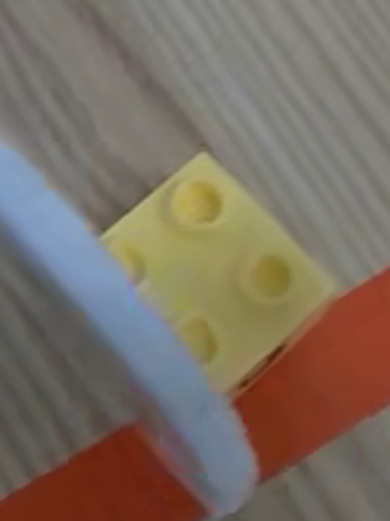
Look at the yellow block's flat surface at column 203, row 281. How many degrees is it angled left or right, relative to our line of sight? 2 deg right.
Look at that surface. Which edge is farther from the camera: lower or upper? The upper edge.
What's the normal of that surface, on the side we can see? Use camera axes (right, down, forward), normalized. (0.02, -0.28, -0.96)
